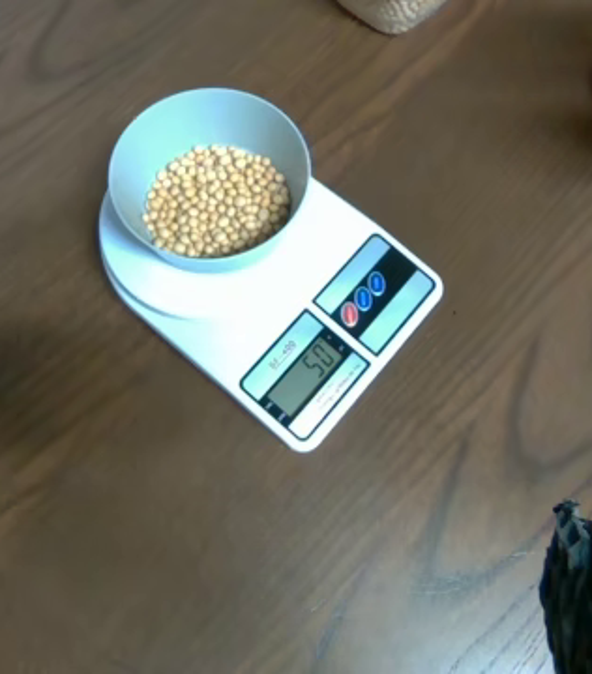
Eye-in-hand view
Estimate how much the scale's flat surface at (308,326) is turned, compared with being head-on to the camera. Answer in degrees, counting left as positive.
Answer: -8
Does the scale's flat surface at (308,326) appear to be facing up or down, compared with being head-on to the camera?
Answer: up
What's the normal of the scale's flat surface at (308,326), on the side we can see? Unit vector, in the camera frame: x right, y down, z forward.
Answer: x=0.11, y=-0.26, z=-0.96
